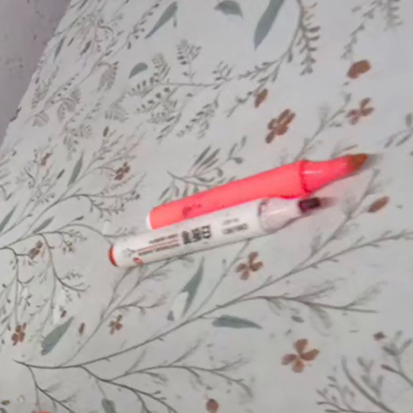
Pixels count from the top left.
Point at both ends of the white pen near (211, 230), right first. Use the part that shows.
(326, 200) and (109, 258)
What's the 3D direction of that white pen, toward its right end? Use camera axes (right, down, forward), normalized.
(0.77, -0.18, -0.61)
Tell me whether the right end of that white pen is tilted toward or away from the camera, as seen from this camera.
Toward.
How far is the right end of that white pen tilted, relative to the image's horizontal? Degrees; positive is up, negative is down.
15
